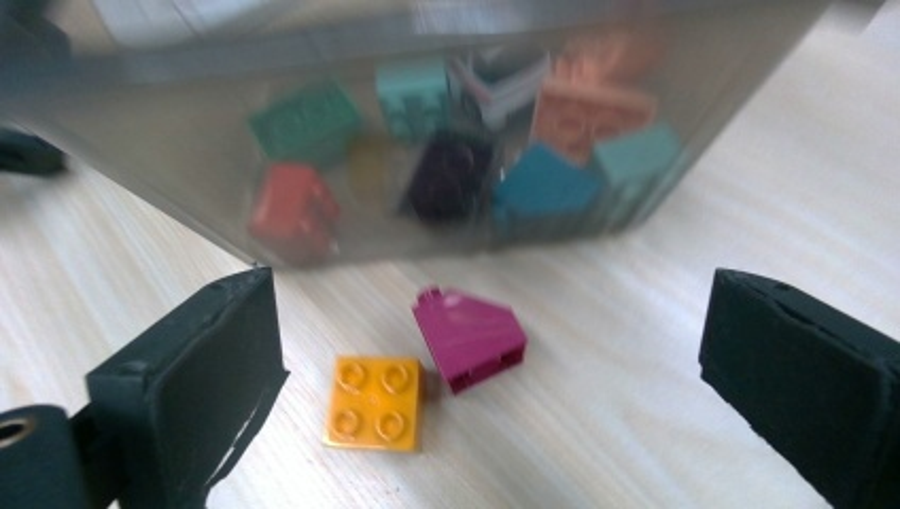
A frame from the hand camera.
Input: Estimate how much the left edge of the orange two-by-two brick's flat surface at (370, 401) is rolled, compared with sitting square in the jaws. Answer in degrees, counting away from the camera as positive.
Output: 4
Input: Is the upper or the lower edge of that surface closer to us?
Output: the lower edge
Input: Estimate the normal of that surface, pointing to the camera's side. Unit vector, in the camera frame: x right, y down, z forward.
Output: [-0.06, -0.46, -0.89]
